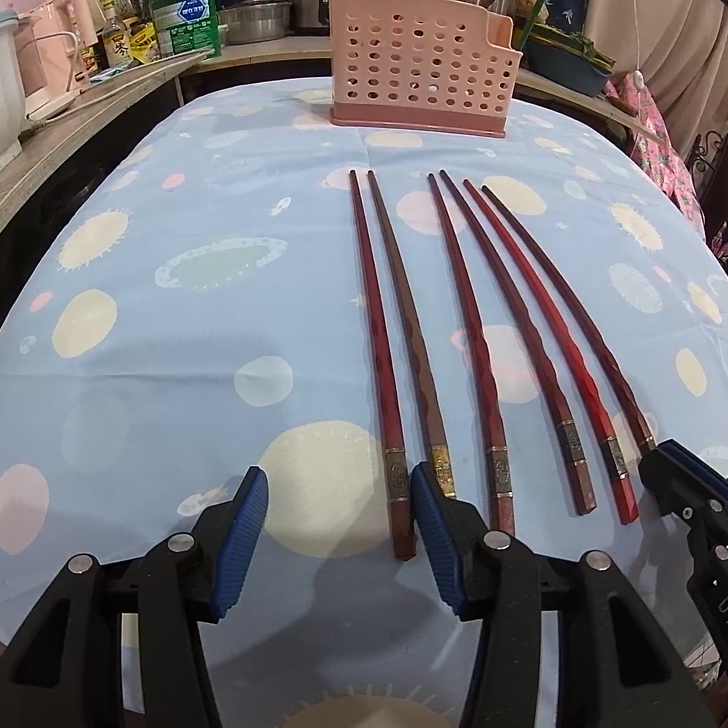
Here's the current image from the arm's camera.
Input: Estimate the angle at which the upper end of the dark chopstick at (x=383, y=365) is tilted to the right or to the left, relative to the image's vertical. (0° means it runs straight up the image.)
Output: to the left by 8°
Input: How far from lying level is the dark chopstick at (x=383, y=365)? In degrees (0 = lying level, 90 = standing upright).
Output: 0°
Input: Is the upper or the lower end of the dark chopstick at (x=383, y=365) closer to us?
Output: the lower end
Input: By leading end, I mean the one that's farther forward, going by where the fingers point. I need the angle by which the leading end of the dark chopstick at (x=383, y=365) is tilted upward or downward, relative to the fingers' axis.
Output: upward by 45°
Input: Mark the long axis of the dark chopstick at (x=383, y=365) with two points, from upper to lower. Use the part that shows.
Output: (x=351, y=171) and (x=405, y=560)
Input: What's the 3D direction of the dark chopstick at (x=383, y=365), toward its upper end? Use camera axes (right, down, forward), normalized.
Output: [-0.09, -0.85, 0.52]
